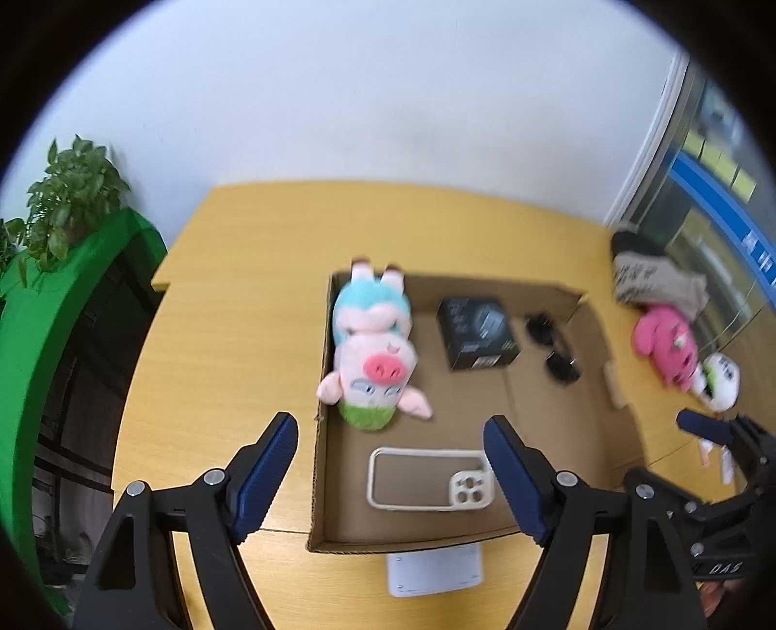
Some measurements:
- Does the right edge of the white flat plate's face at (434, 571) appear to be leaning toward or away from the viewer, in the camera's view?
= Away from the viewer
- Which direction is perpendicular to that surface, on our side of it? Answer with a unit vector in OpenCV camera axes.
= x=0.10, y=-0.60, z=-0.80
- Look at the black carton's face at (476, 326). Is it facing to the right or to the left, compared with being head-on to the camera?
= To the right
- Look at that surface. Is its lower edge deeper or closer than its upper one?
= Closer
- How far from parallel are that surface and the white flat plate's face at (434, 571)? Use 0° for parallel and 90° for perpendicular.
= 0 degrees
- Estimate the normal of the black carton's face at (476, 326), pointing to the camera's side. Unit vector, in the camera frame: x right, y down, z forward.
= x=0.10, y=-0.59, z=-0.80
